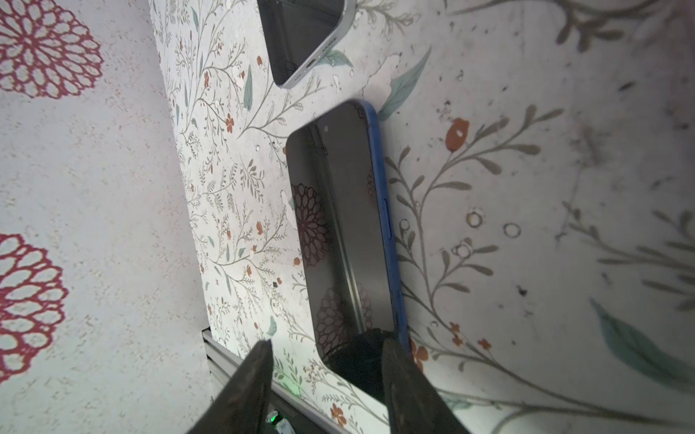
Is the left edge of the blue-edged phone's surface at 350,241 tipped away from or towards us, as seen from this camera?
away
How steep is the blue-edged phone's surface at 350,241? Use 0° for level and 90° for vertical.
1 degree
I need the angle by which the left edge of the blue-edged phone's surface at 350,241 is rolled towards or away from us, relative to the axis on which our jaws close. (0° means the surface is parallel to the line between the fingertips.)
away by 48 degrees
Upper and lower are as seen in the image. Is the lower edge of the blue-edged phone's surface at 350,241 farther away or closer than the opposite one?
farther away
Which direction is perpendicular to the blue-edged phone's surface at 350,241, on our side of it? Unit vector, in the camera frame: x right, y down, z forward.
[-0.70, 0.16, -0.70]
